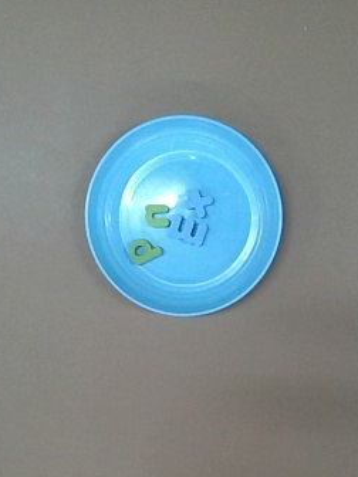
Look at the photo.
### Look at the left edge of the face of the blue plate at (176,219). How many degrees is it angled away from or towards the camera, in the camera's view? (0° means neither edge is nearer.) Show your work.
Normal (right, down, forward): (-0.04, 0.01, -1.00)
Result: Away by 3 degrees.

